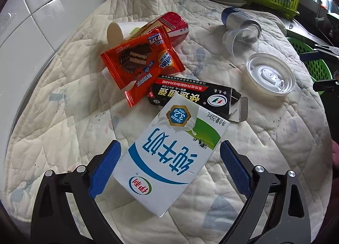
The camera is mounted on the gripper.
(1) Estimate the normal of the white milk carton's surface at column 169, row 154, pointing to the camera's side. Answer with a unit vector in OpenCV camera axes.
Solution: [-0.16, -0.40, -0.90]
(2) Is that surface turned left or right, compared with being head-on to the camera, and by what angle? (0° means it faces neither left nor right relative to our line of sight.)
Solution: Left by 9°
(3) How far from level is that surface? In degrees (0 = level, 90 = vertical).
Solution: 2°
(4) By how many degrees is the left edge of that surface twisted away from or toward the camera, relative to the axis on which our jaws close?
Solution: Away by 9°
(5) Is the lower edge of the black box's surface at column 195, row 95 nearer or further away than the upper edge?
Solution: Nearer
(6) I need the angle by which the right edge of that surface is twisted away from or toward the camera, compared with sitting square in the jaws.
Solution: Toward by 10°
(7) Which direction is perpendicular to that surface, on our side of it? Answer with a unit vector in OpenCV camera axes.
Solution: [-0.16, -0.44, -0.88]
